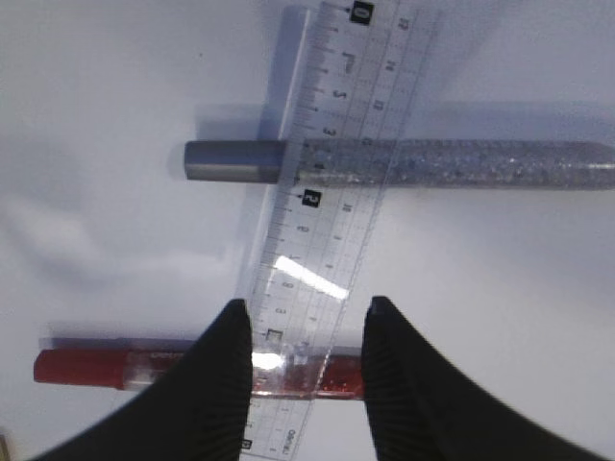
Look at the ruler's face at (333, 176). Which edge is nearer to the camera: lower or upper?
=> Upper
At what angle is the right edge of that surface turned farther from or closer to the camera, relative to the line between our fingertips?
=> Closer by 4°
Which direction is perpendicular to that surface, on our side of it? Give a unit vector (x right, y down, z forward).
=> x=-0.04, y=0.42, z=-0.91
